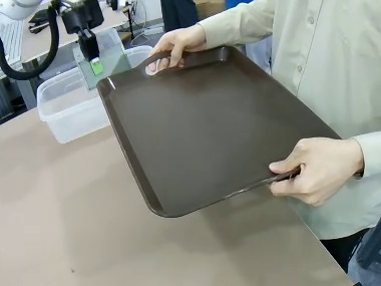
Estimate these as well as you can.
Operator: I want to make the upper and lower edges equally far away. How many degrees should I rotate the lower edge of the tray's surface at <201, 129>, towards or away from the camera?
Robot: turn it 53 degrees away from the camera
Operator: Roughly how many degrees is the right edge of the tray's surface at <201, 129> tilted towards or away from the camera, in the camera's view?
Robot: 4 degrees towards the camera
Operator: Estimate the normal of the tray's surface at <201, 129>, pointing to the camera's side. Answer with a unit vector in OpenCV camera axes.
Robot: [-0.07, -0.77, -0.63]
